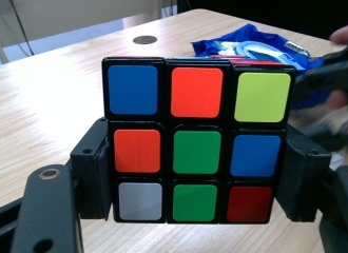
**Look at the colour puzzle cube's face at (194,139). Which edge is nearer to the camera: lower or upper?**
The upper edge.

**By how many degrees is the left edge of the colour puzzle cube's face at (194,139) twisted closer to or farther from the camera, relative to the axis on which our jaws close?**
2 degrees farther from the camera.

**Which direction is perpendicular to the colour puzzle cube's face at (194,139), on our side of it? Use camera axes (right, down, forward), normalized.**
[0.00, 0.24, -0.97]

